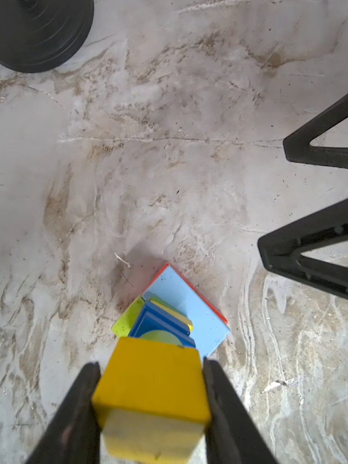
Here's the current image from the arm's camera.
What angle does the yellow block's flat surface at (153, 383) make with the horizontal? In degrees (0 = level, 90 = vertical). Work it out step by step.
Normal (right, down, forward): (0.12, -0.94, -0.33)
Up: (0.00, -0.04, -1.00)
Result: 69°
